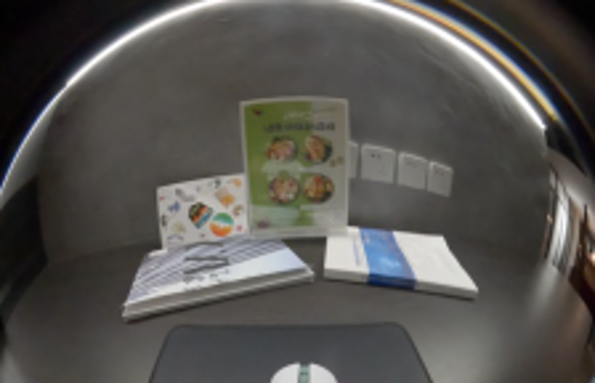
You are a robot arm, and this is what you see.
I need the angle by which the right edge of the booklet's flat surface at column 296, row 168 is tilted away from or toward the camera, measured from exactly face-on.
4 degrees away from the camera
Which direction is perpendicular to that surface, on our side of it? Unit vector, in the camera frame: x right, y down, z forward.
[0.08, 0.14, -0.99]
